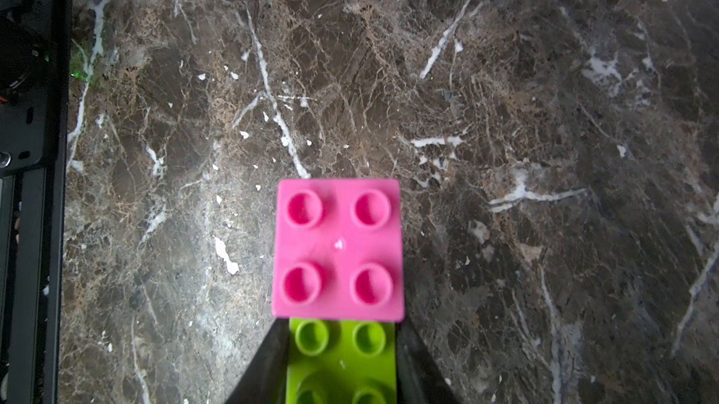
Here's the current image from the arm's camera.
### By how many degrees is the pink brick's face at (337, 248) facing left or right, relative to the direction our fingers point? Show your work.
Normal (right, down, forward): (-0.02, -0.06, -1.00)
Fingers: (-0.06, -0.55, 0.84)
Result: left by 7°

